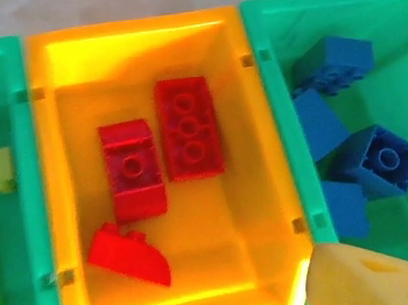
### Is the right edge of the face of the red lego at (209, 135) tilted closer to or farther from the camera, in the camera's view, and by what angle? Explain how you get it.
Normal (right, down, forward): x=0.11, y=-0.19, z=-0.98
Result: 7° farther from the camera

